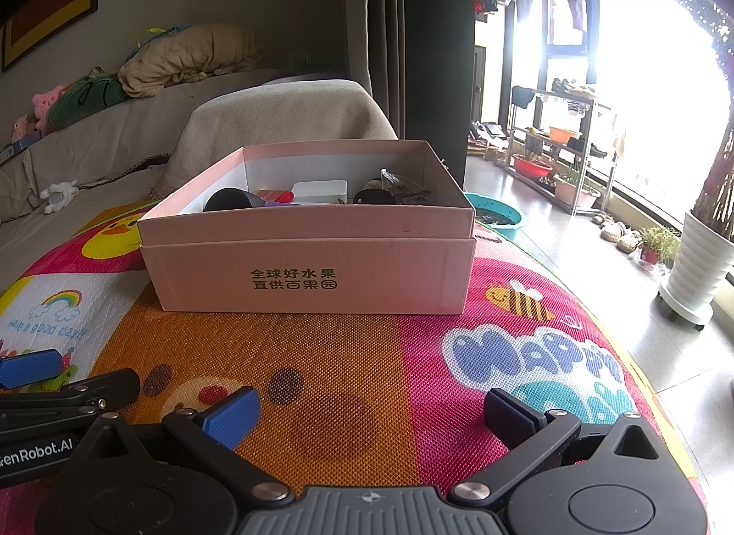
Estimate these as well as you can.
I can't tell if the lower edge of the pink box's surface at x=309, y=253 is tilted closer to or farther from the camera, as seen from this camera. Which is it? Farther from the camera.
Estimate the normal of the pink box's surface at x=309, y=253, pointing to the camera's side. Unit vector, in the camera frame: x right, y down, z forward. (-0.02, 0.48, -0.88)
